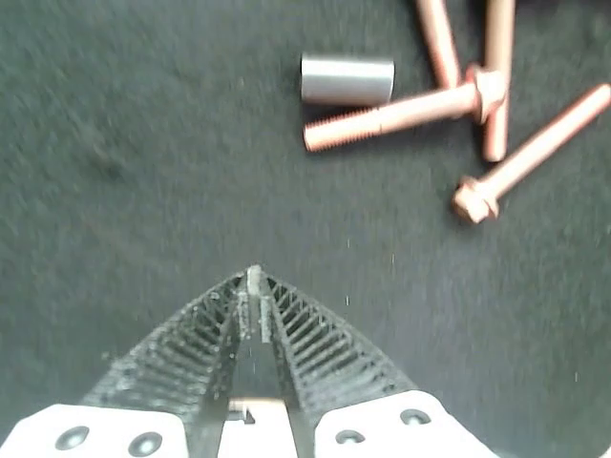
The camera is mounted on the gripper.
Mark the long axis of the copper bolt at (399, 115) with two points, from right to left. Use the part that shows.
(506, 87) and (304, 141)
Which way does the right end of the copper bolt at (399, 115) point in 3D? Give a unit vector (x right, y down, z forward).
x=0.96, y=-0.21, z=-0.20
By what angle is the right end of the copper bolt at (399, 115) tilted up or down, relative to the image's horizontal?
15° up.
